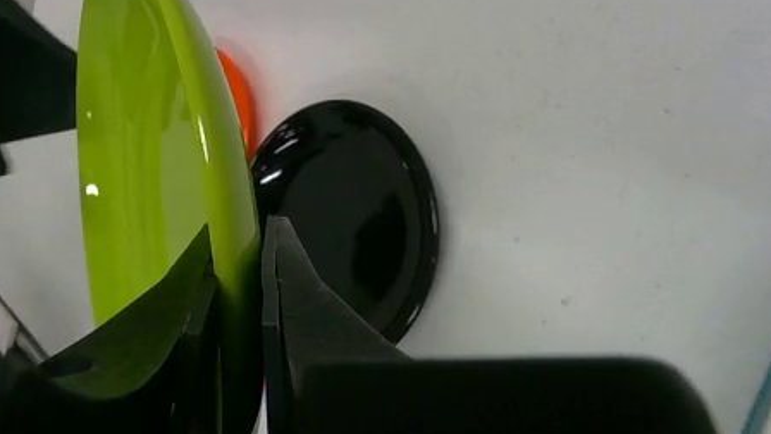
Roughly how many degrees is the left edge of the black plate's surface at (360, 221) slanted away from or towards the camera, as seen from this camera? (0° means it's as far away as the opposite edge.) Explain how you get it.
Normal (right, down, forward): [-0.63, -0.06, -0.78]
Result: 41° away
